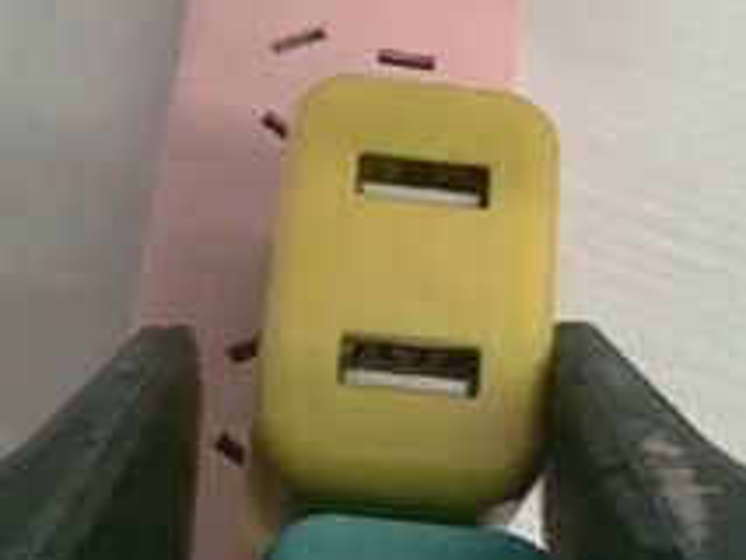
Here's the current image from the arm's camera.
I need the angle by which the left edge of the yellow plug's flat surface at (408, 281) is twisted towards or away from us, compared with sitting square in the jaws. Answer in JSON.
{"direction": "towards", "degrees": 5}
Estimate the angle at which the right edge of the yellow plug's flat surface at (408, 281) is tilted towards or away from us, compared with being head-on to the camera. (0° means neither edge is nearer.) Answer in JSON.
{"direction": "away", "degrees": 6}
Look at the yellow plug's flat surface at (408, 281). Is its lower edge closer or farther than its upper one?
closer
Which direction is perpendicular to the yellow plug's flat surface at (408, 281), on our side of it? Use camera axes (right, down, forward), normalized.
[0.08, -0.36, -0.93]
